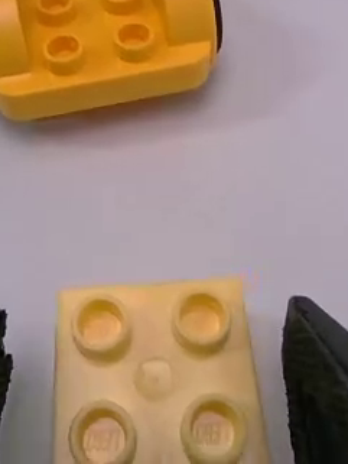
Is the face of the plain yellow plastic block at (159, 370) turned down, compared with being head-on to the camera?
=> no
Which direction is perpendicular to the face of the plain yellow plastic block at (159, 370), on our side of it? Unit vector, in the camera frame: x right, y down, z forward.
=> [0.01, -0.46, -0.89]
